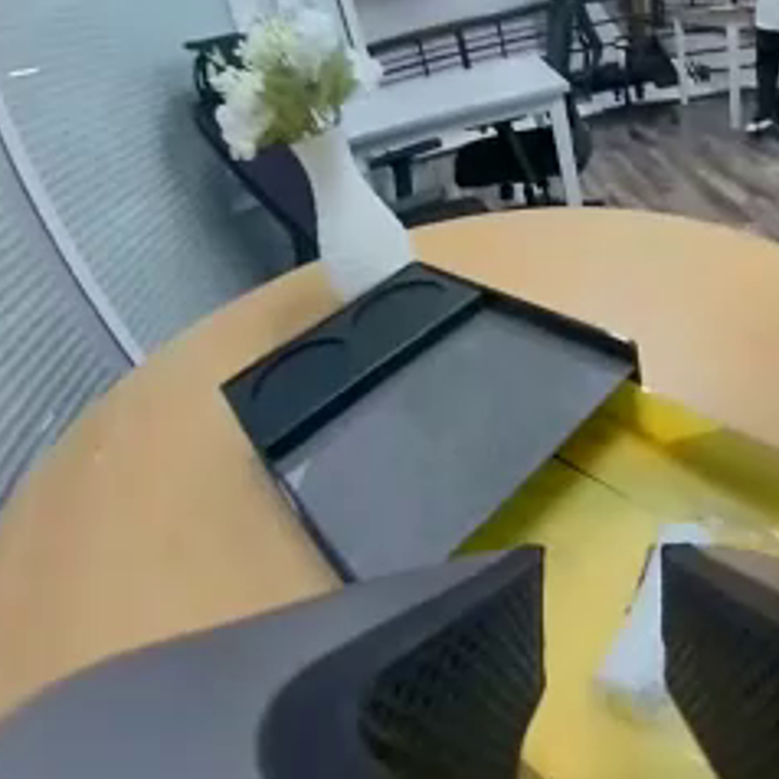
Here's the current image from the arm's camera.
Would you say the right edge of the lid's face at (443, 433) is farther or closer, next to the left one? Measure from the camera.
Closer.

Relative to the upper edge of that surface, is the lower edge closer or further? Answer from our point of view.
Closer.

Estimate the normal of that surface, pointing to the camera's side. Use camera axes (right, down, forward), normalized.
(-0.38, -0.68, -0.62)

